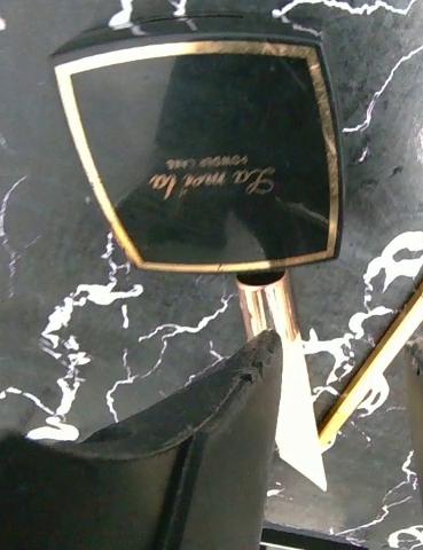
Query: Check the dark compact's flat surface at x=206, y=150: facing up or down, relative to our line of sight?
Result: Down.
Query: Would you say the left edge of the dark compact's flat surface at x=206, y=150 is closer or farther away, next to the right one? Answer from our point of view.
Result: Farther away.
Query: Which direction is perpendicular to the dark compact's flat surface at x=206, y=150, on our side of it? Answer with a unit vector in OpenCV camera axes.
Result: [-0.18, 0.62, -0.76]
